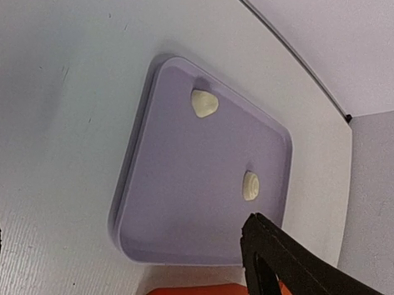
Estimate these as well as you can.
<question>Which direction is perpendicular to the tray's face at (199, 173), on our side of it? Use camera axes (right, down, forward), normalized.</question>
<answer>[0.72, -0.03, -0.69]</answer>
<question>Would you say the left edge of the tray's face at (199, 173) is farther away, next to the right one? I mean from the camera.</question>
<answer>no</answer>
